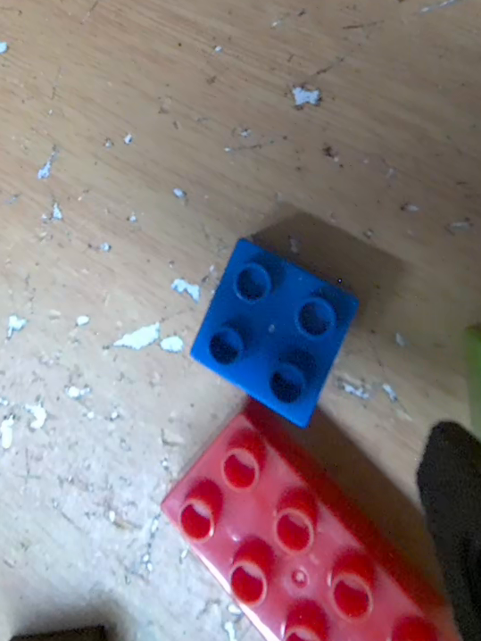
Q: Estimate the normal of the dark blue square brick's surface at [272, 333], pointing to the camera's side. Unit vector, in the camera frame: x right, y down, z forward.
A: [-0.10, 0.09, -0.99]
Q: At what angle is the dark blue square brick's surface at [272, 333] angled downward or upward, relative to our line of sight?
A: 6 degrees down
